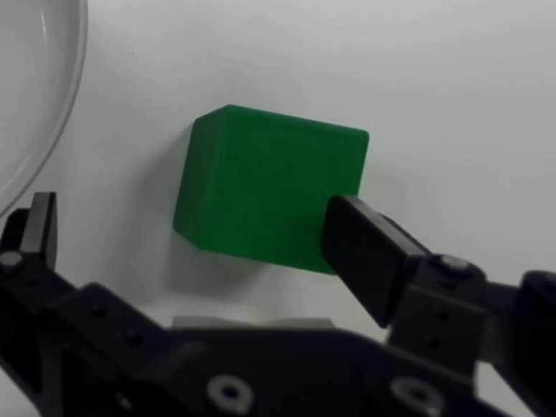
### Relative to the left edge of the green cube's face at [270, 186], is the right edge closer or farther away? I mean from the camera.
Farther away.

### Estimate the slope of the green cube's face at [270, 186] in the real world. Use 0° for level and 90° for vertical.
4°.

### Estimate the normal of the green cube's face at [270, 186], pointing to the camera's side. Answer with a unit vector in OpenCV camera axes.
(0.26, 0.09, -0.96)

